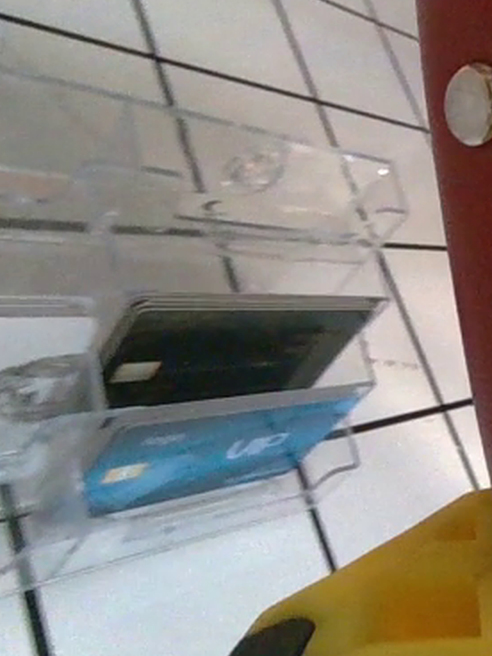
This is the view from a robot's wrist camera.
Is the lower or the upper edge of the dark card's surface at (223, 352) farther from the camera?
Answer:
the lower edge
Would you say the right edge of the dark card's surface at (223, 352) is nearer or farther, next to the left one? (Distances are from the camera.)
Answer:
farther
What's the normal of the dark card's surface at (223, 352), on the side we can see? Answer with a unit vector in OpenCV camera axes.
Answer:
x=0.37, y=0.76, z=-0.53
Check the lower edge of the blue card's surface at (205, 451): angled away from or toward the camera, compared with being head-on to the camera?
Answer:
away from the camera
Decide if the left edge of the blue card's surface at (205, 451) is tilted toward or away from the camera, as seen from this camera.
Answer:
toward the camera
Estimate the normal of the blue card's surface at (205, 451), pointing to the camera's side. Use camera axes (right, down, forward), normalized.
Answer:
x=0.35, y=0.79, z=-0.50
